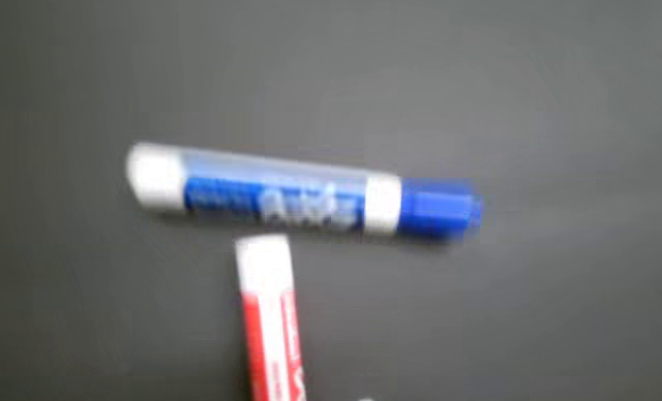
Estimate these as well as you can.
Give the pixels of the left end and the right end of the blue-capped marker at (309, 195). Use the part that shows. (126, 172) and (480, 215)
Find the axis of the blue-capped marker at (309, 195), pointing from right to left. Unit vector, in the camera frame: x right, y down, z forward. [-0.99, -0.12, 0.06]
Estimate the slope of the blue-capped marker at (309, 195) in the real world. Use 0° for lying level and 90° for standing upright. 0°
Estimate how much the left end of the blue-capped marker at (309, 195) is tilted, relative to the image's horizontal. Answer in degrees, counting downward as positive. -7
